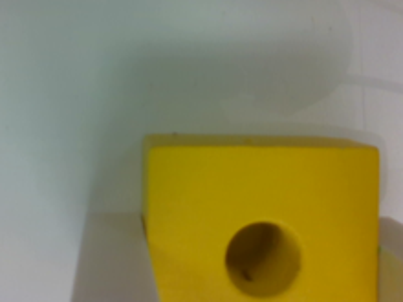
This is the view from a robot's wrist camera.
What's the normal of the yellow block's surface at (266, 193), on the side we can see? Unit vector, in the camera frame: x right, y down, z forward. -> [0.15, 0.13, -0.98]
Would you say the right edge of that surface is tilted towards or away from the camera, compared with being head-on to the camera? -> away from the camera
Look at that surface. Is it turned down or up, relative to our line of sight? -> down
